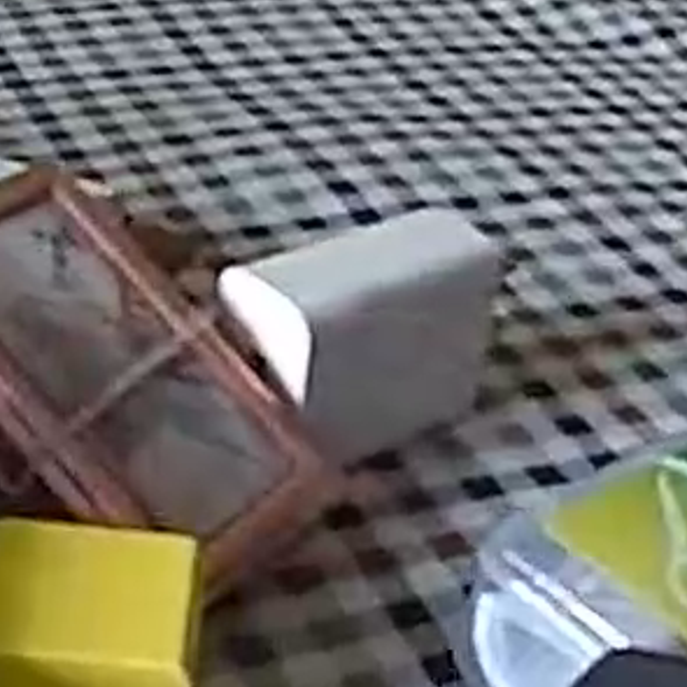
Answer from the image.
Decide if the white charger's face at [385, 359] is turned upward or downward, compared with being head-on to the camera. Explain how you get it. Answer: Normal (right, down, forward): (0.69, 0.39, -0.61)
Result: down
